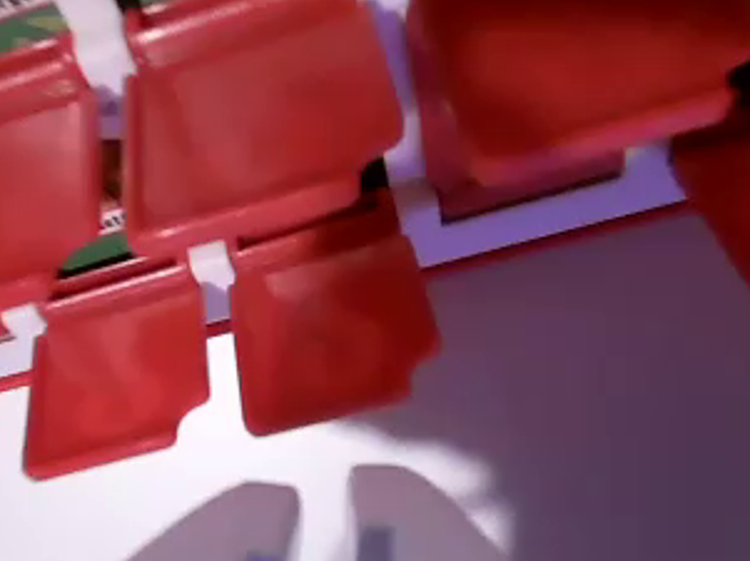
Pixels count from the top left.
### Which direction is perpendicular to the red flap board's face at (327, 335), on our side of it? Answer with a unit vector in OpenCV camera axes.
(-0.14, -0.65, -0.75)

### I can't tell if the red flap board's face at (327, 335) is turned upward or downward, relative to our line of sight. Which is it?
Up

